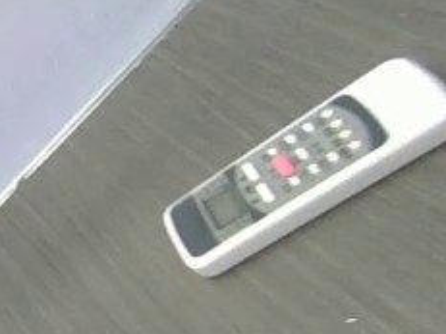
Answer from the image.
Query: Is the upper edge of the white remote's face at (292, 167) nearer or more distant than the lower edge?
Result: More distant.
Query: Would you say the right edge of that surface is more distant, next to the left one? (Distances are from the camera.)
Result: No.
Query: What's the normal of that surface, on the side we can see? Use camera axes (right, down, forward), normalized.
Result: [-0.55, -0.51, -0.66]
